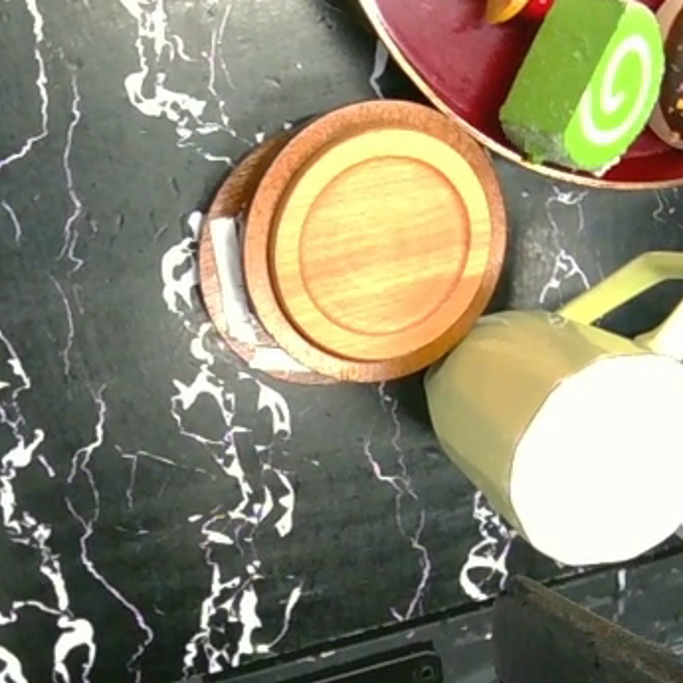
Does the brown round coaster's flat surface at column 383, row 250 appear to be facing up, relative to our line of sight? no
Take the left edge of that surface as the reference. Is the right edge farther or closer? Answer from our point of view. farther
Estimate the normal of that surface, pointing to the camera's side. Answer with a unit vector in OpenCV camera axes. x=0.30, y=0.26, z=-0.92
